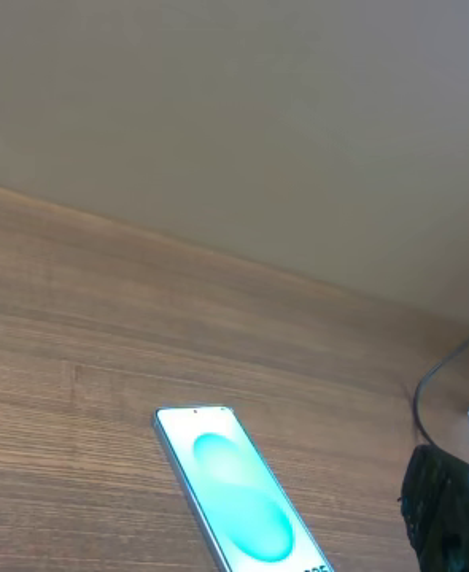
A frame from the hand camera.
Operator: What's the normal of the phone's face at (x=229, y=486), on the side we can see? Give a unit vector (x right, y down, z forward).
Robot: x=0.41, y=-0.81, z=-0.43
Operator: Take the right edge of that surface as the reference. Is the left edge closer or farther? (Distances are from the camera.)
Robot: closer
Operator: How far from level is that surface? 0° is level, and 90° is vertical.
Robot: 2°
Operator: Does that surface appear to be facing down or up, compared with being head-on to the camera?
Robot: up
